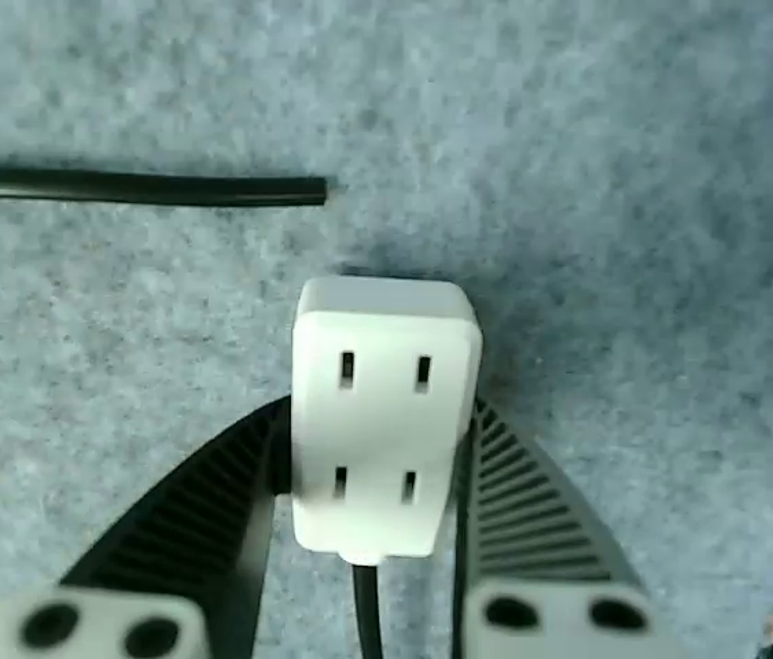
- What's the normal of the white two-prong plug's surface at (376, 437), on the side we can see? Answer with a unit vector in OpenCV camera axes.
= (0.01, 0.48, -0.88)
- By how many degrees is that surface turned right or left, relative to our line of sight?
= 0°.
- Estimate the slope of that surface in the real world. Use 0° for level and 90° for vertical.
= 3°.
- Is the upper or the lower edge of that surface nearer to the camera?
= Upper.
